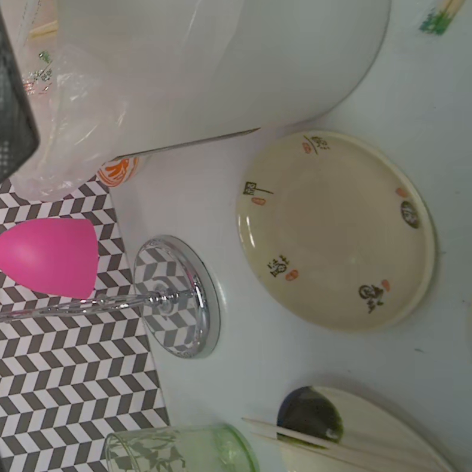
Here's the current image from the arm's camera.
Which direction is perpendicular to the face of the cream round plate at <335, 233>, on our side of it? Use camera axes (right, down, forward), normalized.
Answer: x=-0.71, y=0.17, z=-0.68
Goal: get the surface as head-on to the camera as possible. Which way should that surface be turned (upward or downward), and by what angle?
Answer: Turn it up by 12°.
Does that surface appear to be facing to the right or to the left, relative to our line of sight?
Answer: Left.
